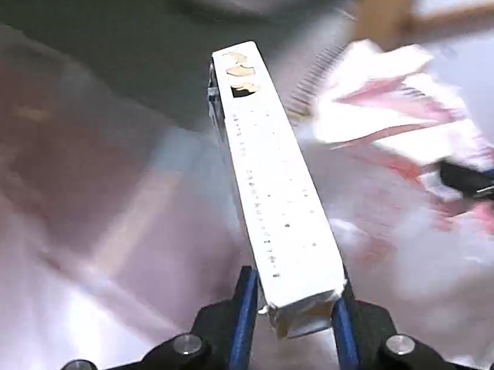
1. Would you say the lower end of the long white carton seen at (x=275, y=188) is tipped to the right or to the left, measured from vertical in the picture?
Right.
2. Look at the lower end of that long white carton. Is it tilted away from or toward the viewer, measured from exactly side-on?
Toward.
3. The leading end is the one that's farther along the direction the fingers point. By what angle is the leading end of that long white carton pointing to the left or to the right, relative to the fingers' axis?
17 deg left.
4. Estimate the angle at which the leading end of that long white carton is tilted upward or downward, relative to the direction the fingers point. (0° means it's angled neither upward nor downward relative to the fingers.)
35 deg up.
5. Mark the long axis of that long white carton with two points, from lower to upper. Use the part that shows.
(x=317, y=330) and (x=235, y=45)
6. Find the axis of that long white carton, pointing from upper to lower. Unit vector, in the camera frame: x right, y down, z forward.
[0.17, 0.75, -0.64]
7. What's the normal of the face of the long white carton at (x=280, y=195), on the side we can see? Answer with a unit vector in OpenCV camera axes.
[-0.19, -0.62, -0.77]
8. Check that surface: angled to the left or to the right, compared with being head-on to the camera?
Left.
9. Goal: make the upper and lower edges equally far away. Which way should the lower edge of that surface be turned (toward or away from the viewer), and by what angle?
Turn it 37 deg away from the viewer.
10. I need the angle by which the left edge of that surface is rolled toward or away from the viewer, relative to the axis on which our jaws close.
6 deg away.
